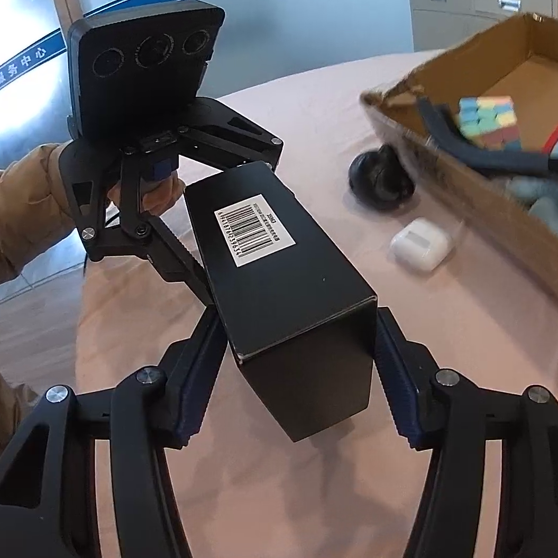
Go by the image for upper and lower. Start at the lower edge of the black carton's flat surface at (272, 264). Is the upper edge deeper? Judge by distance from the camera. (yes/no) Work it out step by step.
Normal (right, down, forward): (-0.13, -0.61, -0.78)
Result: yes
